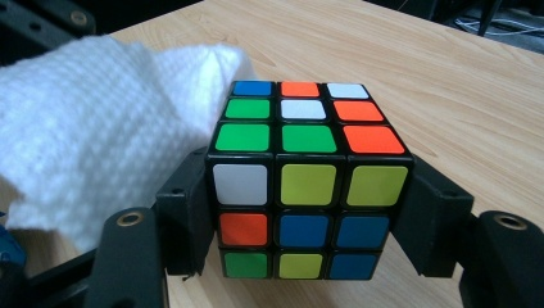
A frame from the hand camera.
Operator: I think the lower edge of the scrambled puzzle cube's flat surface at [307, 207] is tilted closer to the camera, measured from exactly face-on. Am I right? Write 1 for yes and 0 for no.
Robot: 0
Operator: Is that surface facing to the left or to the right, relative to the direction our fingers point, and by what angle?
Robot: 0 degrees
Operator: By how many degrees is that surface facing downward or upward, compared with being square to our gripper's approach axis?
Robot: 16 degrees down
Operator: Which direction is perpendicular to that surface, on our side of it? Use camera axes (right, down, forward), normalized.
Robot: (0.00, 0.56, -0.83)
